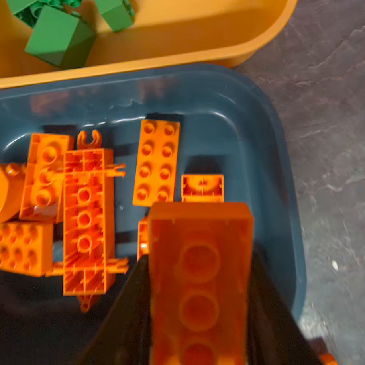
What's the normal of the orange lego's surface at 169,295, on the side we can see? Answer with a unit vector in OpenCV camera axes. (0.04, 0.29, -0.96)
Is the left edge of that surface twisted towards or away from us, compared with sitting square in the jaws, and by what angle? towards us by 5 degrees
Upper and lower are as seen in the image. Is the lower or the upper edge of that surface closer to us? the upper edge
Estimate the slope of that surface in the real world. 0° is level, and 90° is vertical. 14 degrees
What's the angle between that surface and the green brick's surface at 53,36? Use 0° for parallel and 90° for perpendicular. 12 degrees
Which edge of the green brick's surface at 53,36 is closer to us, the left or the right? the right edge
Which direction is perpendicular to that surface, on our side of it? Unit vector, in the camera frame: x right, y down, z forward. (-0.09, 0.13, -0.99)
